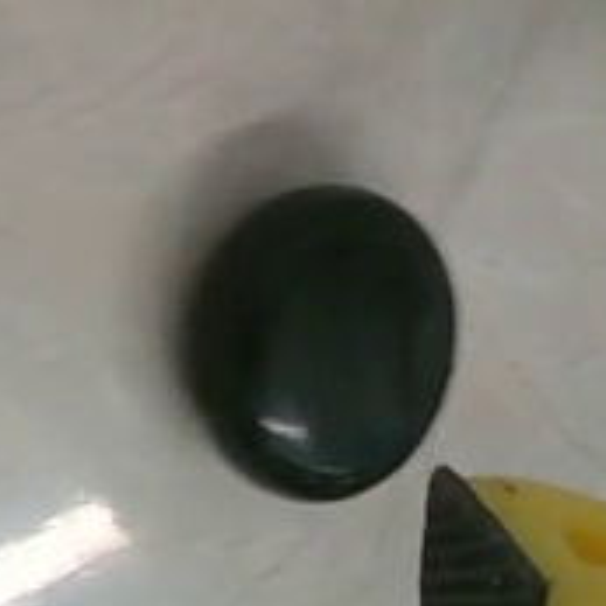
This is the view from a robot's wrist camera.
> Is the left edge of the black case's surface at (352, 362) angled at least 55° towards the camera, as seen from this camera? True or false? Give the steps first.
Normal (right, down, forward): (0.68, 0.13, -0.73)
Result: false
